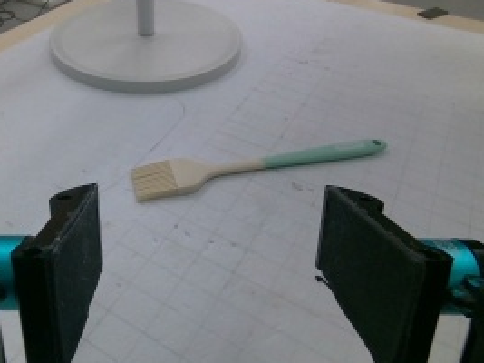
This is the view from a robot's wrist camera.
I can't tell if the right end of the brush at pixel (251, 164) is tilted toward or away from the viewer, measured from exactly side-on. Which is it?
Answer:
Away
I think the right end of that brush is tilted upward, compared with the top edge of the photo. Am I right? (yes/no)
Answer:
Yes
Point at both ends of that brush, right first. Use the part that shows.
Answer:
(385, 143) and (132, 183)
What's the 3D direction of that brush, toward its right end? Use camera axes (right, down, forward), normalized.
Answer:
x=0.92, y=-0.15, z=0.36
